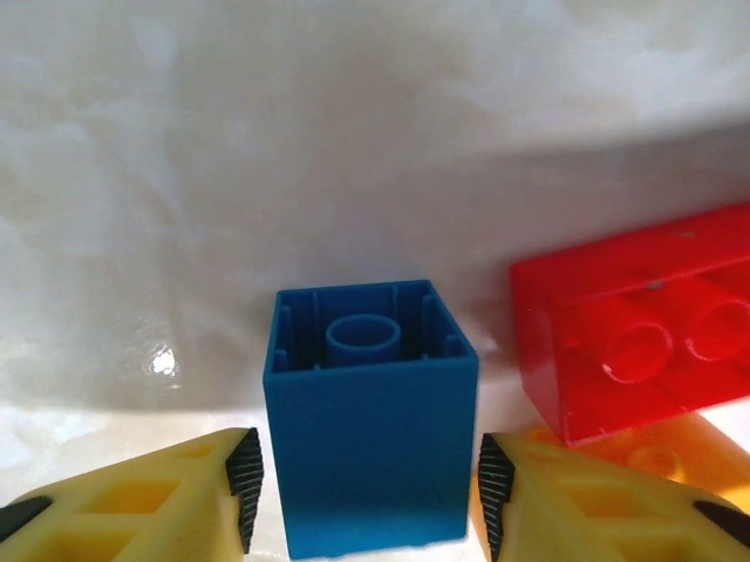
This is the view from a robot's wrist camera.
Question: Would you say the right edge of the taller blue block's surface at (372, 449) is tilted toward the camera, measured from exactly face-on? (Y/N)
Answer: N

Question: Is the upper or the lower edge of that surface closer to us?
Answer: the upper edge

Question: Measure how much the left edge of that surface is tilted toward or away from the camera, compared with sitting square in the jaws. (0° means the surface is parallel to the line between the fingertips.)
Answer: 7° toward the camera

